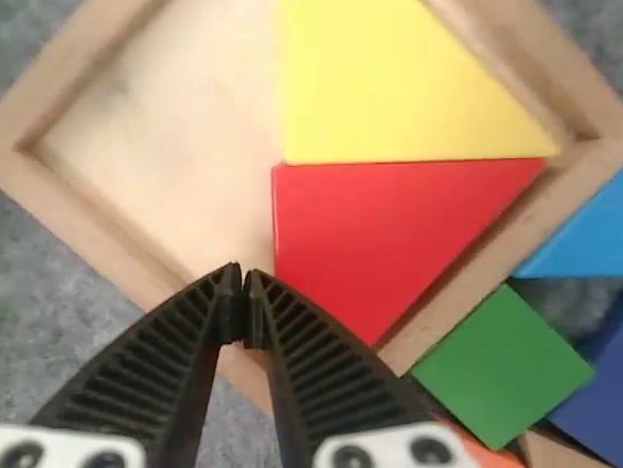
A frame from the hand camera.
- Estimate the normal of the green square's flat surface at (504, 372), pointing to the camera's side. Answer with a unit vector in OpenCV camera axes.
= [0.08, 0.23, -0.97]
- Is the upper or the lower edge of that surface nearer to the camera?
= The upper edge
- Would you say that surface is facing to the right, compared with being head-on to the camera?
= Yep
